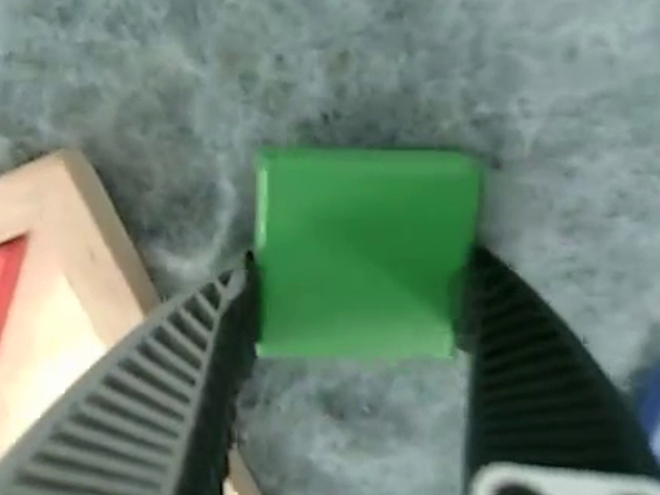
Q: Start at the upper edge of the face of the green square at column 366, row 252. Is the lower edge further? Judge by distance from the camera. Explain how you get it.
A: Normal (right, down, forward): x=-0.01, y=0.32, z=-0.95
Result: yes
